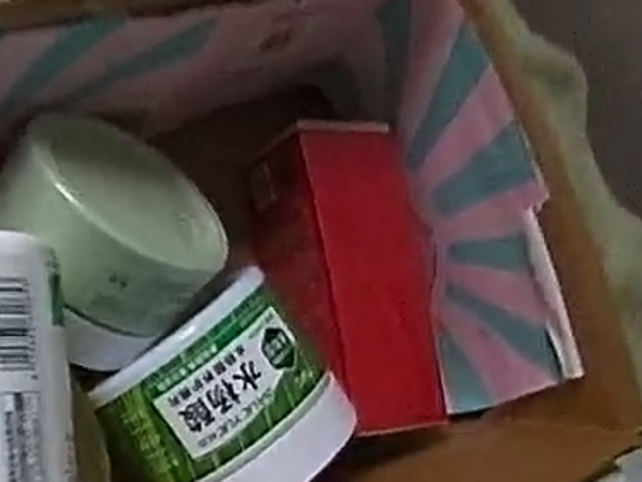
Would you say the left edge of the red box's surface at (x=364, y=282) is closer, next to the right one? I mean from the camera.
Yes.
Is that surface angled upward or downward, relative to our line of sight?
Up.
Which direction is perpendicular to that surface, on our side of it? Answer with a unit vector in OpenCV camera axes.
(0.58, -0.29, -0.76)
